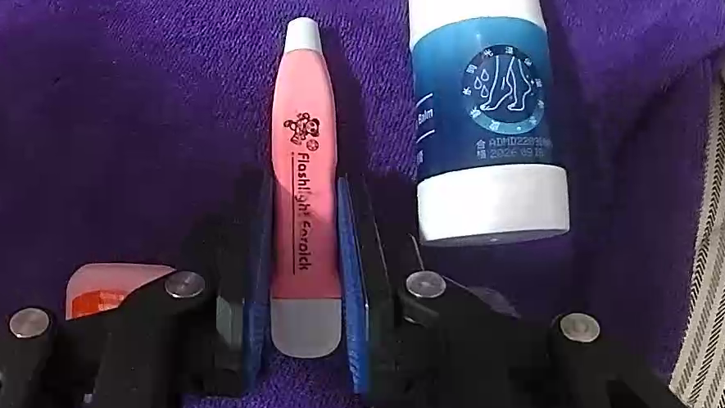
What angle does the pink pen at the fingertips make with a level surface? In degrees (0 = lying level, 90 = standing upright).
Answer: 1°
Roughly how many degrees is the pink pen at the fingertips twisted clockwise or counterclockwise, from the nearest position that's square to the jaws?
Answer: Counterclockwise by 2°
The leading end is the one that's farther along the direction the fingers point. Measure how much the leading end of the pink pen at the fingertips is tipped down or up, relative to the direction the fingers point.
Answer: Up by 49°
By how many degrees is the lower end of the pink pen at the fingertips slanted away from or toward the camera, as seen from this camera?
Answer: Toward the camera by 13°
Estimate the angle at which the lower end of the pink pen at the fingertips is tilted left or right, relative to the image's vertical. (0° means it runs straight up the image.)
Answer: Right by 1°
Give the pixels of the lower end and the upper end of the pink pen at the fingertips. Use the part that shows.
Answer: column 309, row 357 and column 300, row 18
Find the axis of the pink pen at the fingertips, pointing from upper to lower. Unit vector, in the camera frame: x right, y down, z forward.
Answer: x=0.06, y=0.98, z=-0.16
